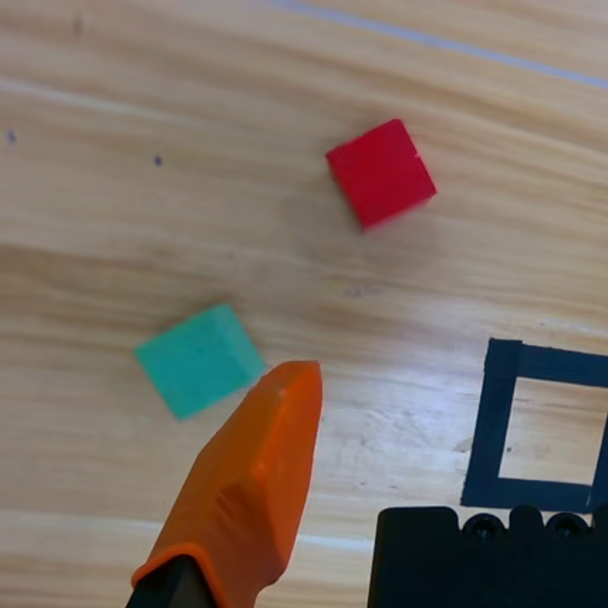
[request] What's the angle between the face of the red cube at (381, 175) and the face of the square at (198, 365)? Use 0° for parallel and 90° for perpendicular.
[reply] 3°
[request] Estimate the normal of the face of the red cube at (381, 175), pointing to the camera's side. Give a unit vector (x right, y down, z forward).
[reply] x=-0.13, y=0.08, z=-0.99
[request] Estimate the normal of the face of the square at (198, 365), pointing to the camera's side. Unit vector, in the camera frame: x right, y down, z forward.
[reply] x=-0.09, y=0.03, z=-1.00
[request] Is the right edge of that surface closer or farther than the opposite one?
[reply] closer
